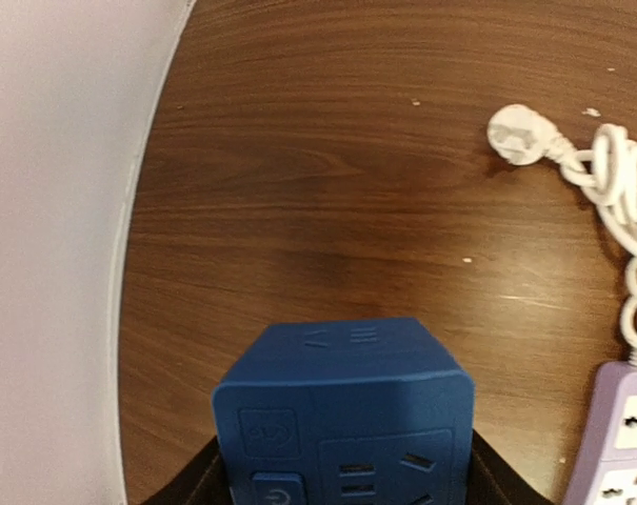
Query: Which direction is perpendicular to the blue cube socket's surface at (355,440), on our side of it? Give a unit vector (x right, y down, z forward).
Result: (-0.07, -0.02, -1.00)
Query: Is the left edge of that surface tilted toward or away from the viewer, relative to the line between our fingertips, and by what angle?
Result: Toward by 1 degree.
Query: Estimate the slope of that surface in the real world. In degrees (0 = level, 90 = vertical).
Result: 15 degrees.
